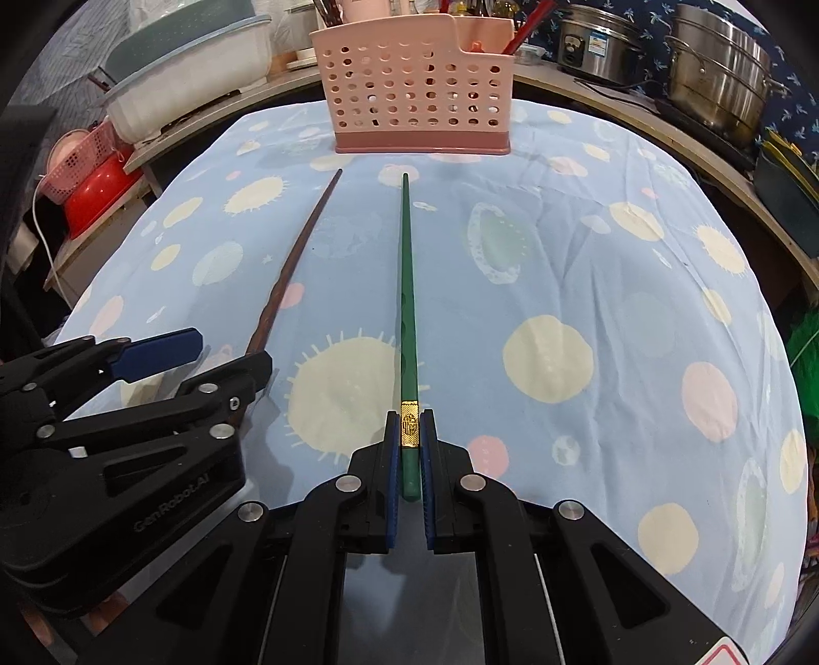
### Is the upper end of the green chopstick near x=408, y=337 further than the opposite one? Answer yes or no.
yes

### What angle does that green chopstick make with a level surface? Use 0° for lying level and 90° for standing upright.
3 deg

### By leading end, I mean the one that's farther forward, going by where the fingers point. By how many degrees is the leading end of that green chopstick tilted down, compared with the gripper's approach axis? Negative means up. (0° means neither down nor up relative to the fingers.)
-40

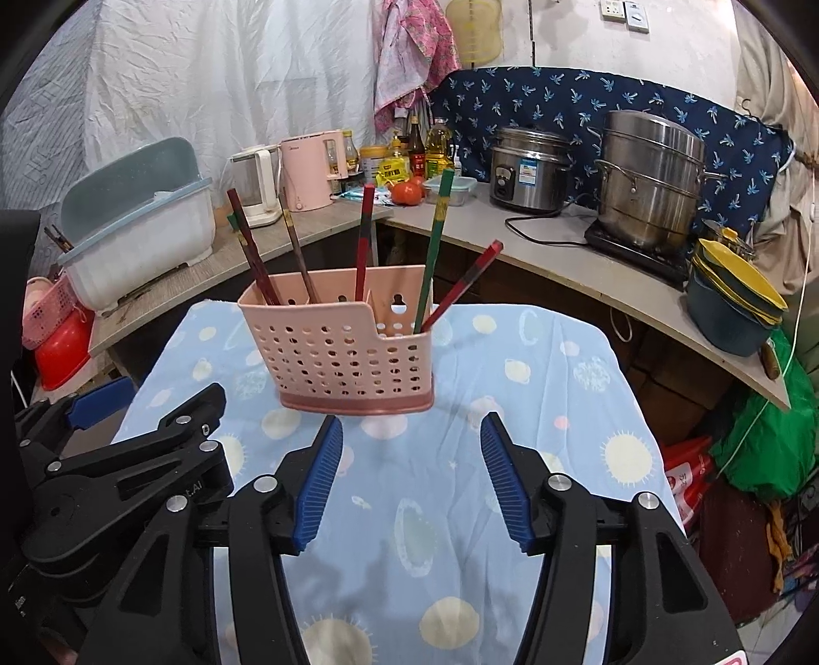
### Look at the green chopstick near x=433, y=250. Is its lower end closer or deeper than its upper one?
deeper

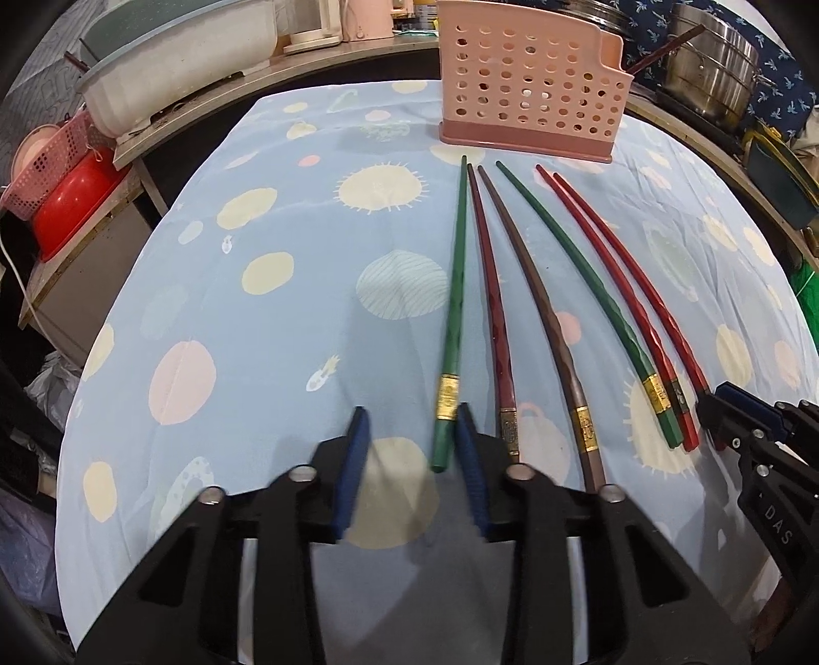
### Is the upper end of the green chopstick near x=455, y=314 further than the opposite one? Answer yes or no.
yes

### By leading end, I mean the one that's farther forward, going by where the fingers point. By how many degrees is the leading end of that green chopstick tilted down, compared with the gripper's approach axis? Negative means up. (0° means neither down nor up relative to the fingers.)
-43

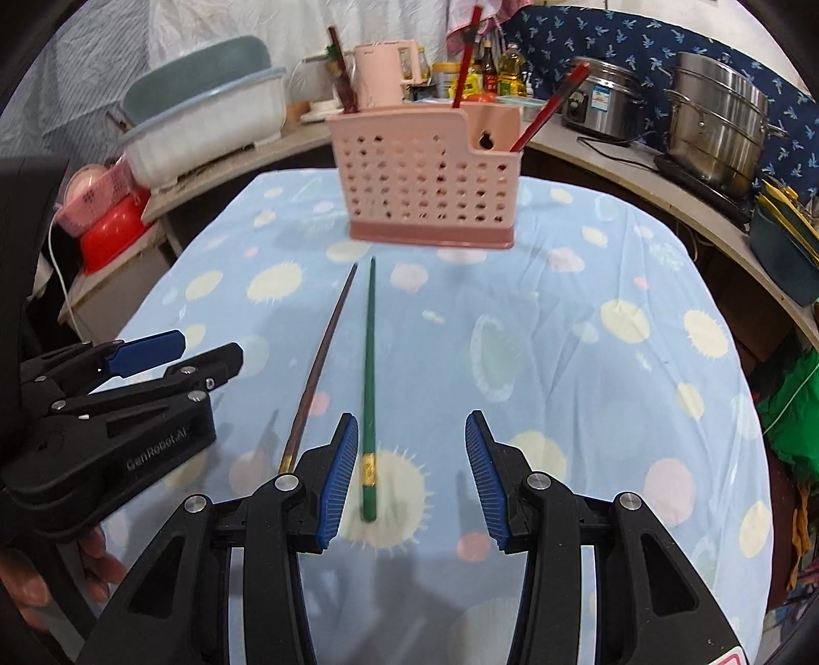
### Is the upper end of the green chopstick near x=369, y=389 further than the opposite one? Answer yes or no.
yes

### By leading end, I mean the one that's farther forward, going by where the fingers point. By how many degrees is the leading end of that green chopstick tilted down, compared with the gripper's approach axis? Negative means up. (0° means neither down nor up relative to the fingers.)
-34

